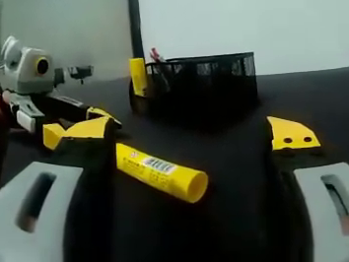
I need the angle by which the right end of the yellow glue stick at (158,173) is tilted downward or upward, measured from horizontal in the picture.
Down by 23°

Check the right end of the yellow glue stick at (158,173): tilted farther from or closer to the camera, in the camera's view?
Closer

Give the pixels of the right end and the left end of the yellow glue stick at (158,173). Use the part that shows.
(205,190) and (112,151)

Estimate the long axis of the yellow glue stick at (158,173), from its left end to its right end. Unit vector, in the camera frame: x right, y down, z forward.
x=0.75, y=0.17, z=-0.64

